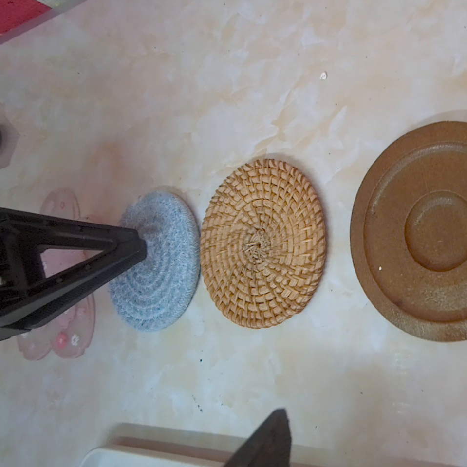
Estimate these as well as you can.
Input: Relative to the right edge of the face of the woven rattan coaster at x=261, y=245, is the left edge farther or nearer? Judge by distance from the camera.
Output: farther
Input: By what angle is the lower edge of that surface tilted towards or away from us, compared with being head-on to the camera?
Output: 6° towards us
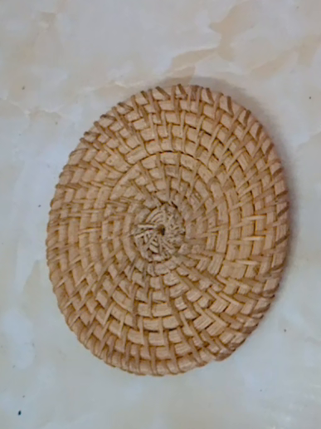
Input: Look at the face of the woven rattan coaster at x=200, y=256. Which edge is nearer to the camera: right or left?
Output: the right edge
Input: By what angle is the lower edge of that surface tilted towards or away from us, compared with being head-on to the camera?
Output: 8° towards us
